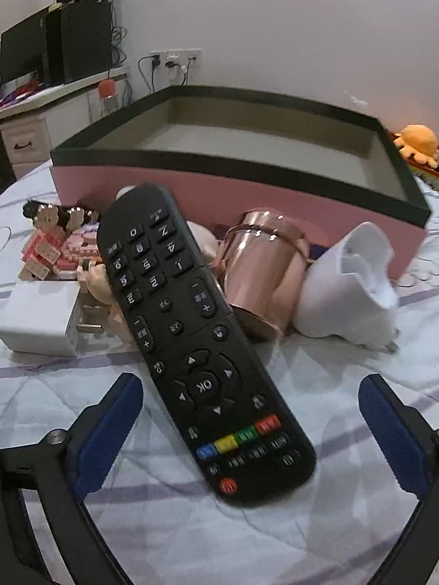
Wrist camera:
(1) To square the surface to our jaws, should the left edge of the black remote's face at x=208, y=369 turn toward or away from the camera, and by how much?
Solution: turn it toward the camera by 12°
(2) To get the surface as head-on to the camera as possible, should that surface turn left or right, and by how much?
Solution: turn it right by 20°
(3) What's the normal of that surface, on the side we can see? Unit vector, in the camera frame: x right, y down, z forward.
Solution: (-0.30, -0.17, -0.94)
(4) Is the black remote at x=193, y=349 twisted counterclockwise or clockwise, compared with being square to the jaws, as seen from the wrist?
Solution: counterclockwise
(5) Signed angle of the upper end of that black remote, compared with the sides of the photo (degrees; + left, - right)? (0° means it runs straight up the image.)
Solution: 26
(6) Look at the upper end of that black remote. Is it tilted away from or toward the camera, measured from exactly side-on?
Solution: away
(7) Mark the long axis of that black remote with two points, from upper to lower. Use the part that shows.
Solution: x=126, y=191 and x=277, y=498
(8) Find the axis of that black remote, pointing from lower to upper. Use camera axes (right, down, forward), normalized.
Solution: (-0.44, -0.85, 0.29)
